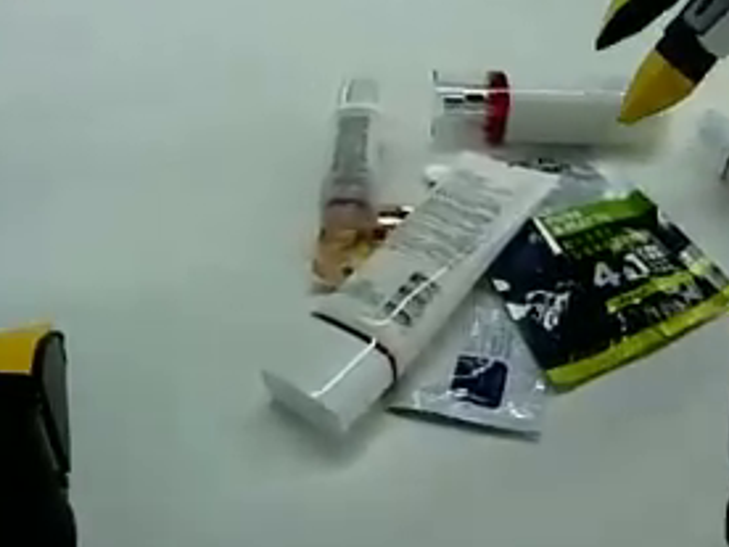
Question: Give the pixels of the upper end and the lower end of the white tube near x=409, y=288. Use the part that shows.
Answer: x=521, y=151 and x=290, y=416

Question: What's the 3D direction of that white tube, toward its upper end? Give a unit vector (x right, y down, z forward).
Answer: x=0.58, y=-0.59, z=0.56

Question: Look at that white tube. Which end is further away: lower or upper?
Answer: upper

